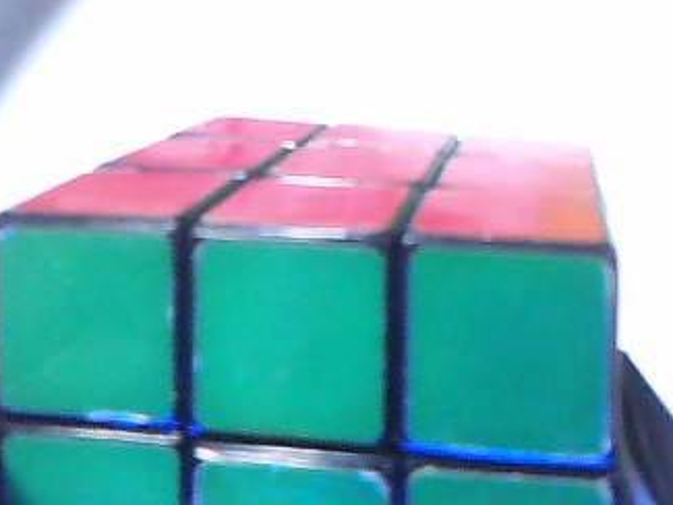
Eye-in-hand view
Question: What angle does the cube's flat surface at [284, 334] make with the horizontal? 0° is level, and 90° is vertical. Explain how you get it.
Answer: Normal (right, down, forward): (-0.21, 0.34, -0.92)
Up: (-0.20, -0.64, -0.74)
Result: 60°

